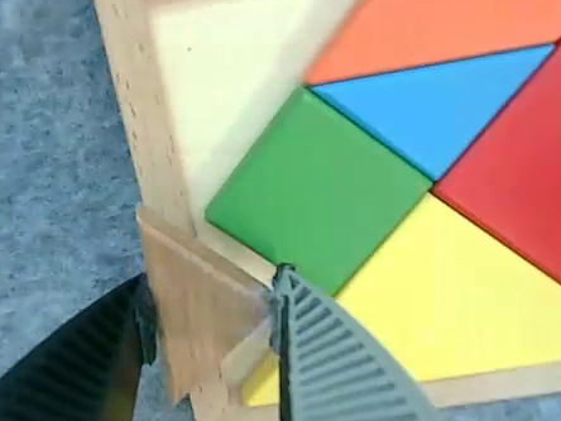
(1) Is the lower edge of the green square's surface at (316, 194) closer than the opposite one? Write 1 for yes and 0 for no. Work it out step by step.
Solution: Normal (right, down, forward): [0.09, 0.35, -0.93]
Result: 0
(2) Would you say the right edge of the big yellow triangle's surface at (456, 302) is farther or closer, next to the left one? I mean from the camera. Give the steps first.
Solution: Normal (right, down, forward): [0.12, 0.36, -0.93]
Result: Farther.
